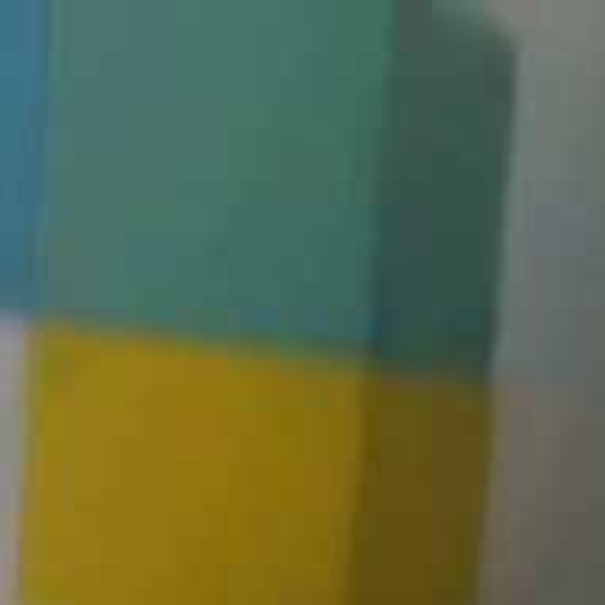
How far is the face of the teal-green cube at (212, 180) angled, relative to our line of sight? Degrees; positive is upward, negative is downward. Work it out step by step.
Normal (right, down, forward): x=-0.25, y=-0.12, z=-0.96
Result: 11

